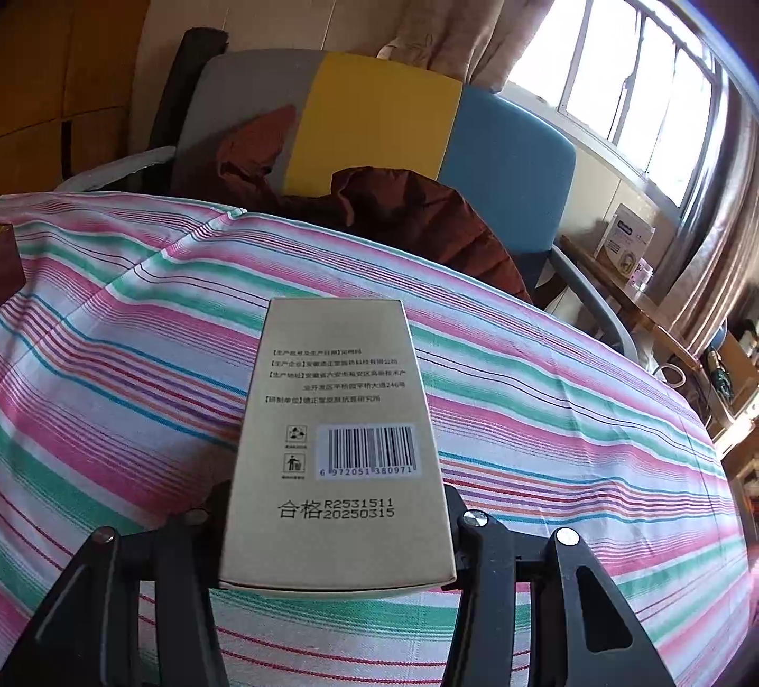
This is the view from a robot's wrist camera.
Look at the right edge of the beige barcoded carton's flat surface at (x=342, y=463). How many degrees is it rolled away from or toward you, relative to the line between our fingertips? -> 1° toward me
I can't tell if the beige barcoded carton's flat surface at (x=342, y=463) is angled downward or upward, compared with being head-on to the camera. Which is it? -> upward
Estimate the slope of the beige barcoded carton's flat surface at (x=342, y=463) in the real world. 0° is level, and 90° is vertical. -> 15°
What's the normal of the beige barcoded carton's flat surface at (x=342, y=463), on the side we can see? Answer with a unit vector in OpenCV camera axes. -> x=0.09, y=-0.70, z=-0.71
